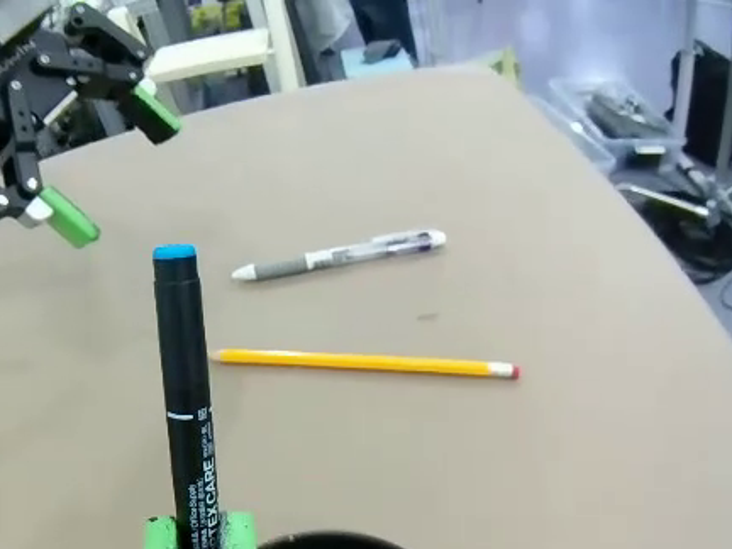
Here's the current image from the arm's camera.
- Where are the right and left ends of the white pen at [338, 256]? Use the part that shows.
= [444, 235] and [233, 279]
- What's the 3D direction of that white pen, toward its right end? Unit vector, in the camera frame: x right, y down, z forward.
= (0.97, -0.21, 0.13)
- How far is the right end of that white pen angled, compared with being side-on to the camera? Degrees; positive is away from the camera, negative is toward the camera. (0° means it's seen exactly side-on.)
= 6
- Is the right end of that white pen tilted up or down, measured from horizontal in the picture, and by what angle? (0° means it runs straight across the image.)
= 12° up
